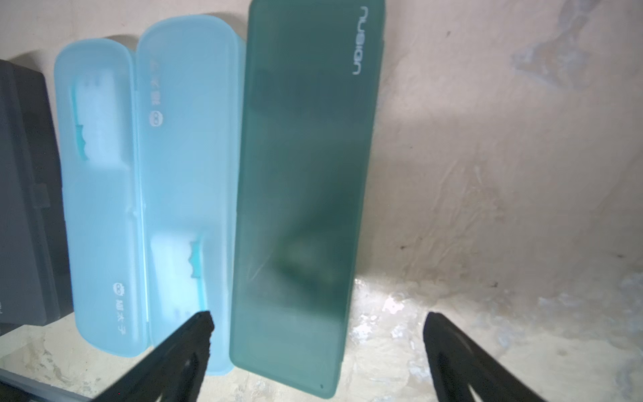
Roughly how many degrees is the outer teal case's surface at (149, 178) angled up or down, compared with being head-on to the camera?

down by 5°

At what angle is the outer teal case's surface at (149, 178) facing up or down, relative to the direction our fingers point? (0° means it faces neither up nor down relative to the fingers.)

up by 19°

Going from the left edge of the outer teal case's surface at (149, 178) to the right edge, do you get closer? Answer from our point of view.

yes

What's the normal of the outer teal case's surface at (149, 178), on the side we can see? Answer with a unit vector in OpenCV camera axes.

x=-0.20, y=0.12, z=-0.97

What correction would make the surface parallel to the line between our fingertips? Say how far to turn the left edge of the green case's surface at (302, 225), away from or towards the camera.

turn it towards the camera by 15°

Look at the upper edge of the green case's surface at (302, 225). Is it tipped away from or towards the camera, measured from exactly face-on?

towards

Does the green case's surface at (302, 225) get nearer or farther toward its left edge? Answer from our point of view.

farther

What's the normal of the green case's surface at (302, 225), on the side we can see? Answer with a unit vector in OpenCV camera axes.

x=-0.25, y=0.09, z=-0.97

